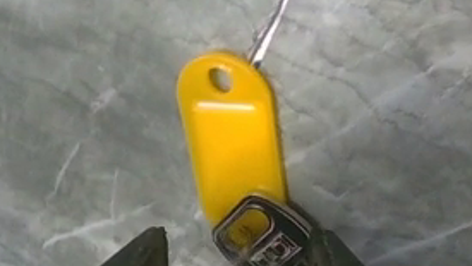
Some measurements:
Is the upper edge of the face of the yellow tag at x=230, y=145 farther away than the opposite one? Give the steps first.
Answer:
Normal (right, down, forward): [-0.45, 0.46, -0.77]
Result: no
